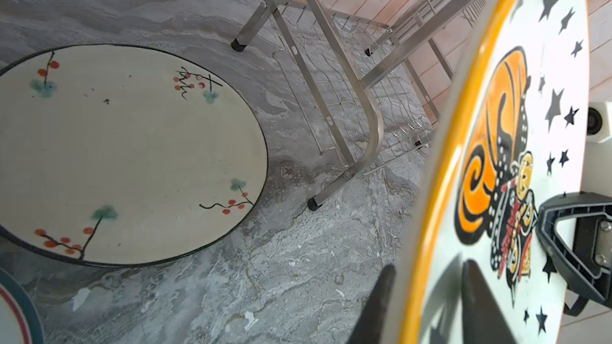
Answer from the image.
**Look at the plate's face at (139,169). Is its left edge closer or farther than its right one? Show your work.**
Normal (right, down, forward): (0.54, -0.42, -0.73)
Result: closer

